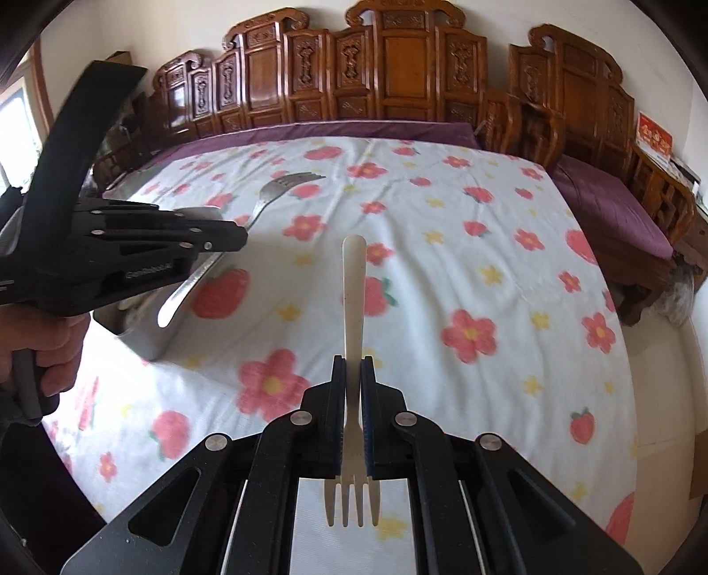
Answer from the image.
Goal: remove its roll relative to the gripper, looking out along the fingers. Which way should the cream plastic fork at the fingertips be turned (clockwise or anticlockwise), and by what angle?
0°
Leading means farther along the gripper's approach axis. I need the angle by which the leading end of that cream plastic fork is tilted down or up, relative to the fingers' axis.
51° up
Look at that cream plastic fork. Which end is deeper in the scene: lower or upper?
upper
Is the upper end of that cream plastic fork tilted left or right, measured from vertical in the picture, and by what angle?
0°
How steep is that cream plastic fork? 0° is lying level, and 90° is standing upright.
14°
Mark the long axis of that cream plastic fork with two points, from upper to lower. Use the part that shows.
(354, 235) and (352, 526)
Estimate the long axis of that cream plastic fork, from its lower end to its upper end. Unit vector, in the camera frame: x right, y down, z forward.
(0.01, -0.89, 0.45)
